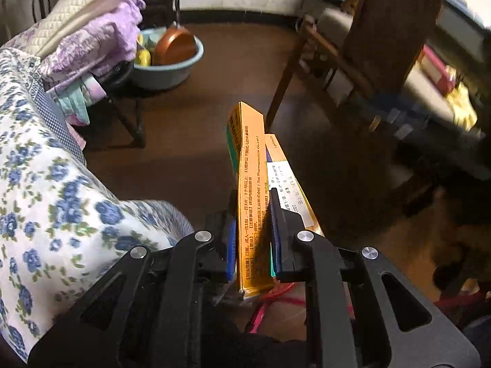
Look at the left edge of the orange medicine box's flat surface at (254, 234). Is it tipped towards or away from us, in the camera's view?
towards
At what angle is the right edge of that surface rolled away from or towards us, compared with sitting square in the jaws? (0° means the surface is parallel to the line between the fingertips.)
23 degrees away
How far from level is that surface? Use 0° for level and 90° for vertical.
11 degrees
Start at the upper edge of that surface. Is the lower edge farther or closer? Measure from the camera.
closer
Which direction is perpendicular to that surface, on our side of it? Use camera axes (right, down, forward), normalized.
x=0.37, y=-0.37, z=-0.86
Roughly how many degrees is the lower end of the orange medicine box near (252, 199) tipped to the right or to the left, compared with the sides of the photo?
3 degrees right
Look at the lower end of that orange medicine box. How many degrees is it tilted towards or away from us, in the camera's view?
22 degrees towards
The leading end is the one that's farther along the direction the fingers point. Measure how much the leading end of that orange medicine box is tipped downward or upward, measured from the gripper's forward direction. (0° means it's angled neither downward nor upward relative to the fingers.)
42 degrees up
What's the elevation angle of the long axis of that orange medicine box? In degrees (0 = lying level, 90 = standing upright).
4 degrees
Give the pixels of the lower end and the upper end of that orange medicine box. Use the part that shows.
(258, 296) and (246, 101)
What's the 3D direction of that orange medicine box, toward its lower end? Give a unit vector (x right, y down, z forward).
x=0.04, y=0.93, z=-0.37
